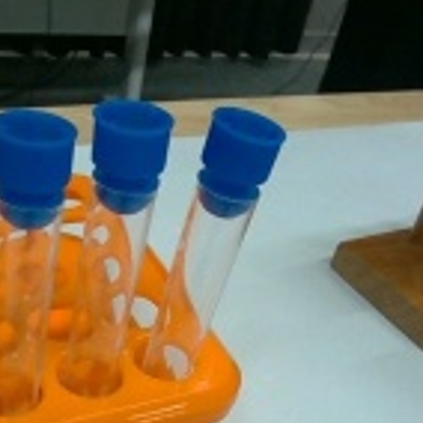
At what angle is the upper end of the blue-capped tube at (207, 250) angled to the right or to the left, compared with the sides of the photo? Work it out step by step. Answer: Ends: upper (254, 112); lower (163, 379)
Result: 19 degrees to the right.
